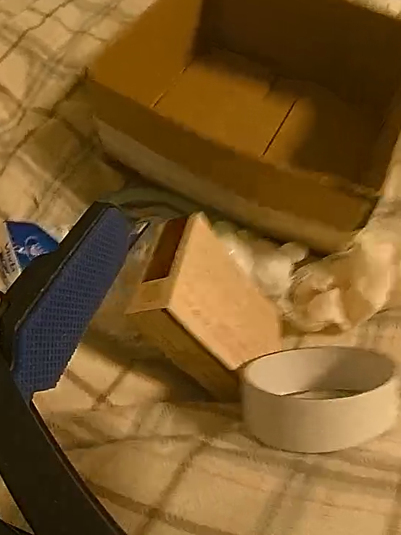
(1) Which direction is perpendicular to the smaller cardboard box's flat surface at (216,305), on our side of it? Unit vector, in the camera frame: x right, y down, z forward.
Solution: (0.82, -0.18, -0.55)
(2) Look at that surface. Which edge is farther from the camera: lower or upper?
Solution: Upper.
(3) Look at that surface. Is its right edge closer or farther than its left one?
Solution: Farther.
